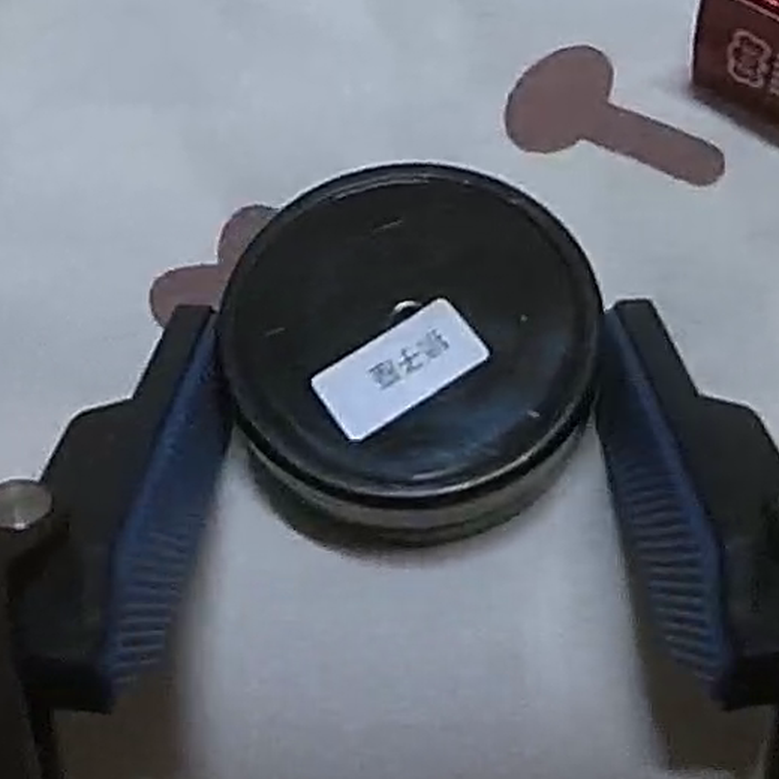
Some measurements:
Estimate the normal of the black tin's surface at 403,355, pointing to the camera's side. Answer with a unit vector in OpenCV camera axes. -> x=-0.06, y=-0.31, z=-0.95
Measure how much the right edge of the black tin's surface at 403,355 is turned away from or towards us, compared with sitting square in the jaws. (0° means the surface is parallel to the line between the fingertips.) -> 3° towards us
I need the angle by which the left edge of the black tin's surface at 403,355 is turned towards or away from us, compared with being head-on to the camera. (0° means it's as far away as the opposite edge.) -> 3° away from us
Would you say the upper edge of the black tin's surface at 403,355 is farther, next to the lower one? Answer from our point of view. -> Yes
